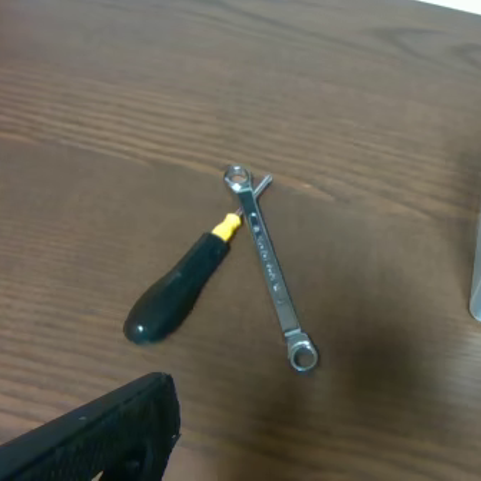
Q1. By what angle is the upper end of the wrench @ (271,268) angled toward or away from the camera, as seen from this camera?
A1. away from the camera by 32°

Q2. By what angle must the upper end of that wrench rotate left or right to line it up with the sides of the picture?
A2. turn it right by 19°

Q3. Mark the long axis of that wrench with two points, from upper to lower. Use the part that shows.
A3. (235,164) and (306,371)

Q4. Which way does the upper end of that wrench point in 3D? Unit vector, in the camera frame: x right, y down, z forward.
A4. [-0.24, -0.79, 0.56]

